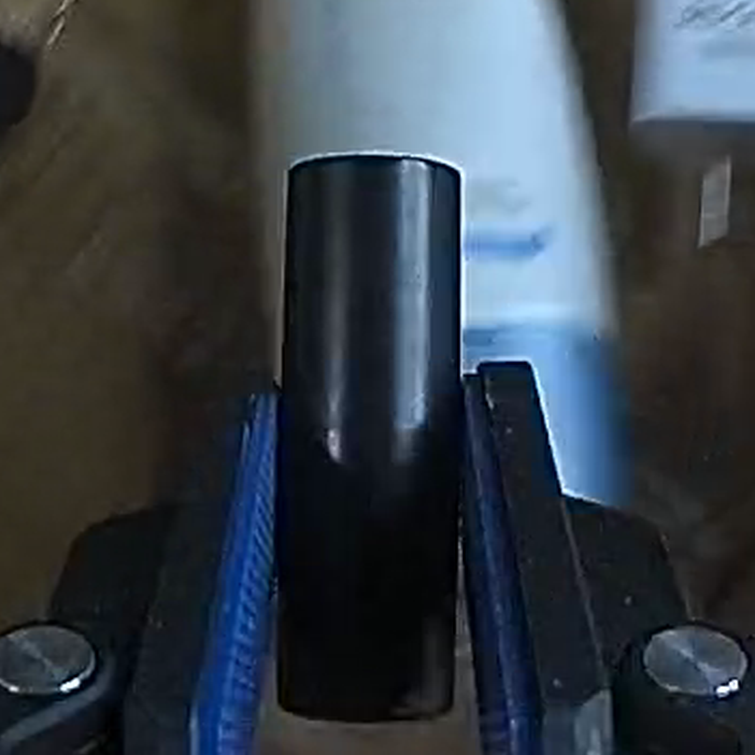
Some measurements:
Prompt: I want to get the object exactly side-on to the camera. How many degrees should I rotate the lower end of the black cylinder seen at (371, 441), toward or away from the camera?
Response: 0 degrees

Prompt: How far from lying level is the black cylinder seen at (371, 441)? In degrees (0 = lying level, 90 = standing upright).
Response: 11 degrees

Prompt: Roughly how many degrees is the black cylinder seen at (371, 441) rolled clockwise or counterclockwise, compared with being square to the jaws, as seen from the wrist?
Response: 2 degrees clockwise

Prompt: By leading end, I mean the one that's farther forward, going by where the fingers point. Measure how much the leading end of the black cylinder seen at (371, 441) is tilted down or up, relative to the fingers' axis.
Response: 60 degrees up

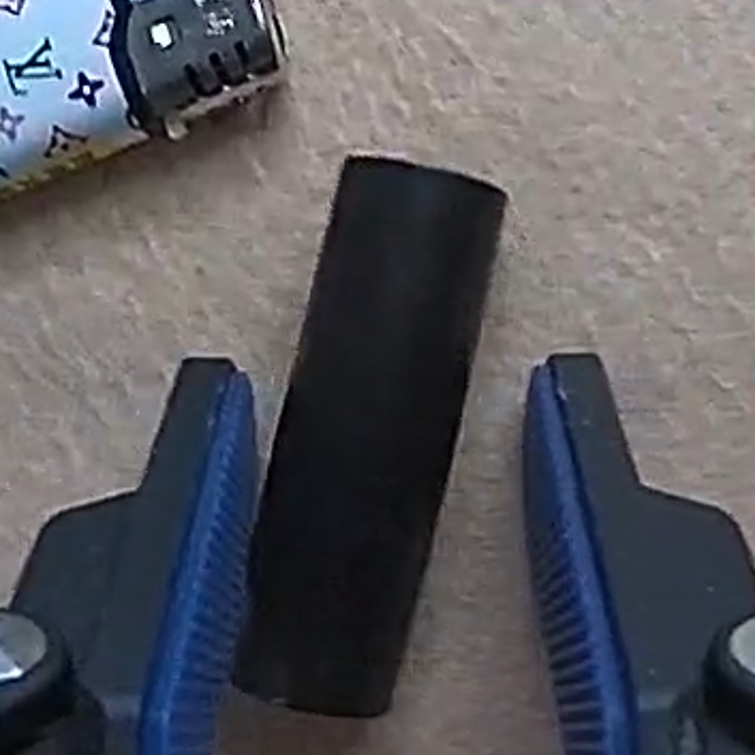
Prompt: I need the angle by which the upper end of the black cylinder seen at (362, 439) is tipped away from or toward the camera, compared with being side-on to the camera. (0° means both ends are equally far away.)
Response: 4 degrees toward the camera

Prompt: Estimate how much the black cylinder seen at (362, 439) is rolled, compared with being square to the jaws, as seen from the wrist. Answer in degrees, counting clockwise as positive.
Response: 13

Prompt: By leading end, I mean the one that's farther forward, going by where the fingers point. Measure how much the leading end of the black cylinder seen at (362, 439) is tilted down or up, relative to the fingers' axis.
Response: 63 degrees up

